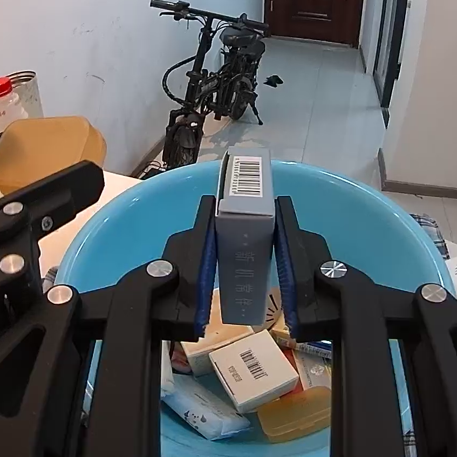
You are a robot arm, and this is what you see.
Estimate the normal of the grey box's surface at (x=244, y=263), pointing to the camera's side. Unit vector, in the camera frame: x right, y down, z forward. [-0.06, 0.67, -0.74]
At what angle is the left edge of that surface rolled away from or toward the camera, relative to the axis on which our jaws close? away from the camera by 1 deg
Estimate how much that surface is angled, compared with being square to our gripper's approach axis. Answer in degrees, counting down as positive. 9
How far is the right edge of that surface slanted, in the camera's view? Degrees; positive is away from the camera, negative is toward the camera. -1
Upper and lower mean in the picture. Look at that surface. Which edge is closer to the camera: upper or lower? the upper edge
